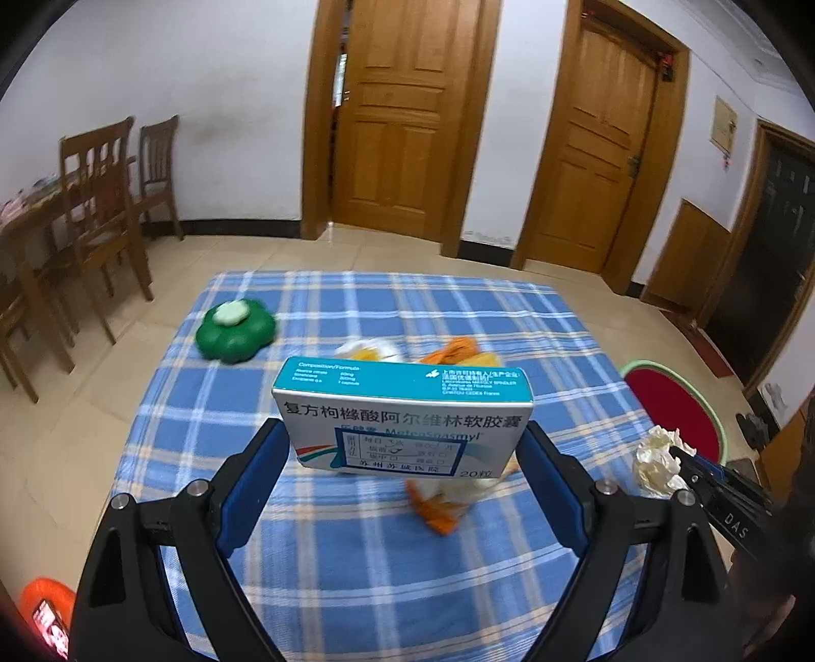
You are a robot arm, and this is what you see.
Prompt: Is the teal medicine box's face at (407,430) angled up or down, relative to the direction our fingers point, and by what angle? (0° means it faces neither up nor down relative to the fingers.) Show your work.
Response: Normal (right, down, forward): x=-0.05, y=0.55, z=-0.83
Fingers: x=-0.02, y=-0.25, z=0.97
Result: Down by 20 deg.

